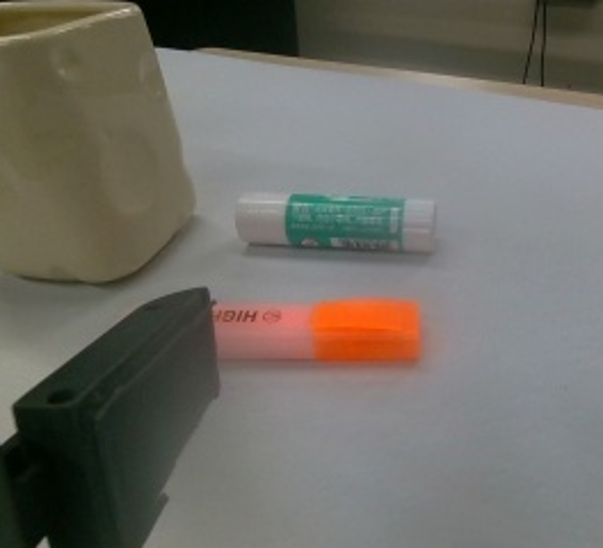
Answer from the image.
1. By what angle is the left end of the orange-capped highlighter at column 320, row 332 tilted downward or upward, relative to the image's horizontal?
Down by 1°.
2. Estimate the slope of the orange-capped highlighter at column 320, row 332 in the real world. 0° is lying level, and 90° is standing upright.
0°.
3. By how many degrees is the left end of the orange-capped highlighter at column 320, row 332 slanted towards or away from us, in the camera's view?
Away by 11°.
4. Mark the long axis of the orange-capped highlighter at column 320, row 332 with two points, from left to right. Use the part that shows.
column 214, row 334 and column 419, row 330
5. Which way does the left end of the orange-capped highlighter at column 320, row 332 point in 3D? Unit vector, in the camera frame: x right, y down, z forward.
(-0.98, 0.03, 0.22)
